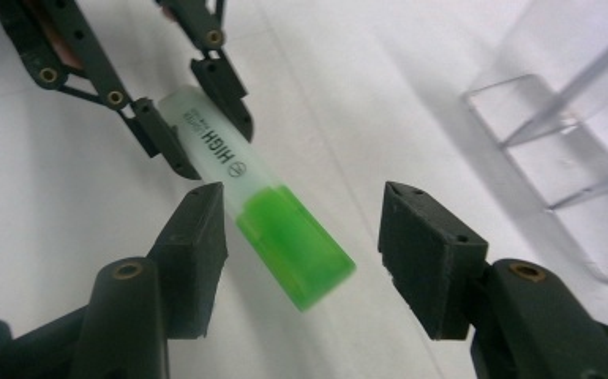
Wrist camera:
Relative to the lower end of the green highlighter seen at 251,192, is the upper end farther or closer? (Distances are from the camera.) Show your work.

Ends: upper 172,92; lower 329,290
Axis, lower to upper (right, down, forward): (-0.61, -0.67, 0.42)
Result: Farther

